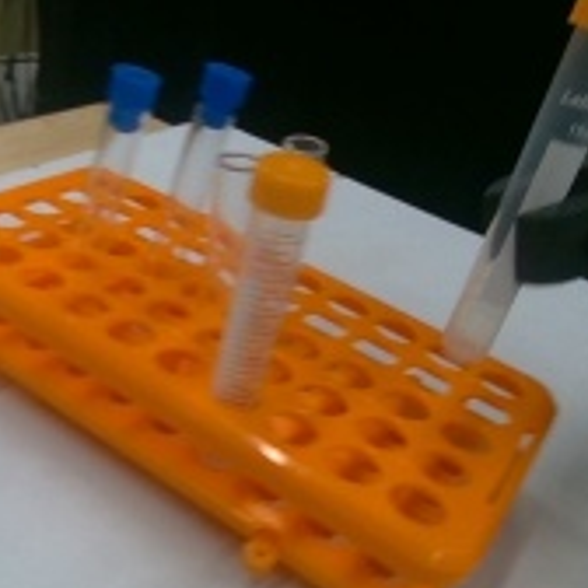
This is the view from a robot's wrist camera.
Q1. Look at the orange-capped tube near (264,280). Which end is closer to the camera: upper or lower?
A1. Upper.

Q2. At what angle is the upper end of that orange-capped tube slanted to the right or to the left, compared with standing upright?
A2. 0 degrees.

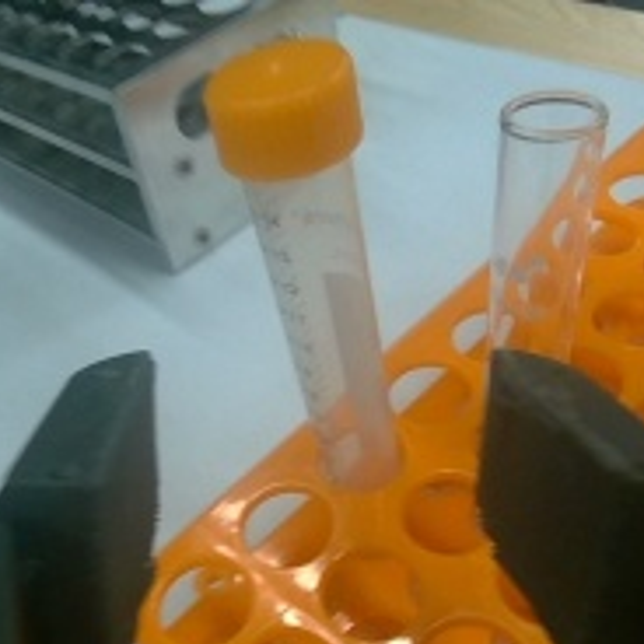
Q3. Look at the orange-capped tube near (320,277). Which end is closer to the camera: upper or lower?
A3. Upper.

